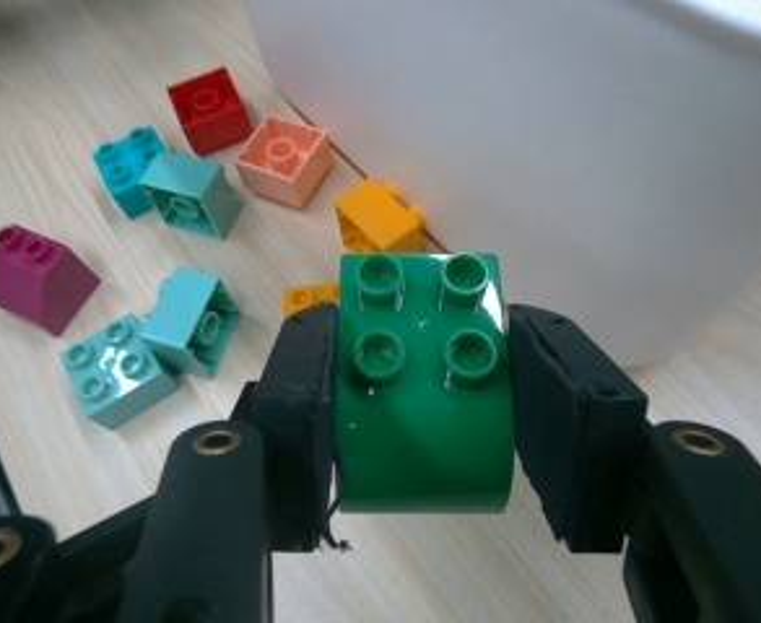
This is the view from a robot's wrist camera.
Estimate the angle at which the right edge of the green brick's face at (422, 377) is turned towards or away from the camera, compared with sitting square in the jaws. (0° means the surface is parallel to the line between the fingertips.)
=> Towards by 4°
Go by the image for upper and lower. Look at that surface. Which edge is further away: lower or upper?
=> Upper
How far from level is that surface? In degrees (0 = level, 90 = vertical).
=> 1°
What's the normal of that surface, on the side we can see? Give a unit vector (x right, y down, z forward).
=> x=-0.05, y=-0.46, z=-0.89
